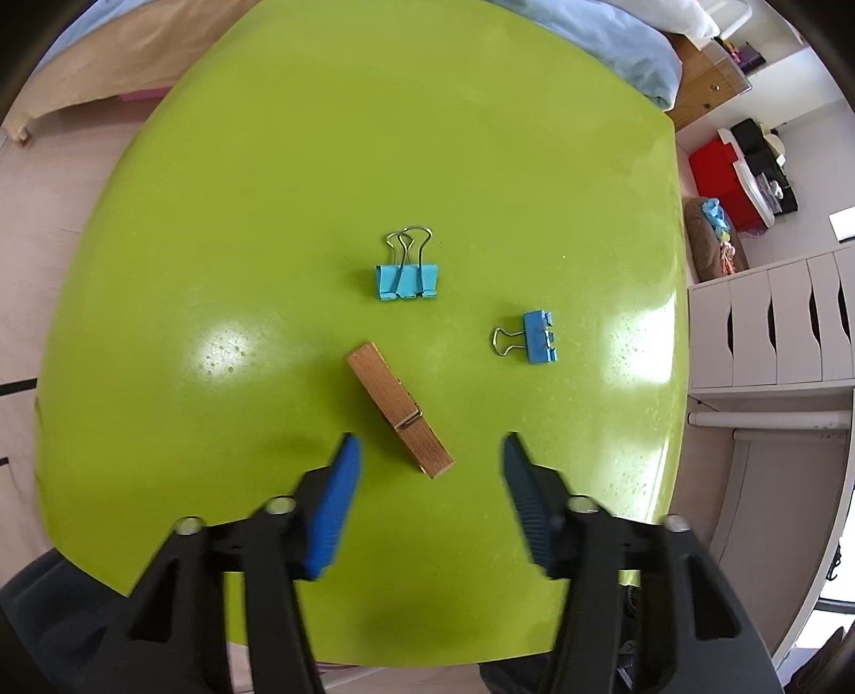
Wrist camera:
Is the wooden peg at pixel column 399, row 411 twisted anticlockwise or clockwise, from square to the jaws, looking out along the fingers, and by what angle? Anticlockwise by 33°.
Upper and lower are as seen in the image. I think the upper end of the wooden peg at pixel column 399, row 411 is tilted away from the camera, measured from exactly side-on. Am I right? No.
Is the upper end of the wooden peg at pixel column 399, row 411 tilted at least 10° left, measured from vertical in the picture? Yes.
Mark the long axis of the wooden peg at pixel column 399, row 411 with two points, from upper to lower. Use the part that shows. column 357, row 348 and column 443, row 472
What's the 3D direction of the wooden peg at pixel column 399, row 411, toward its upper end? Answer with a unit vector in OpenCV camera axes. x=-0.54, y=-0.84, z=-0.10
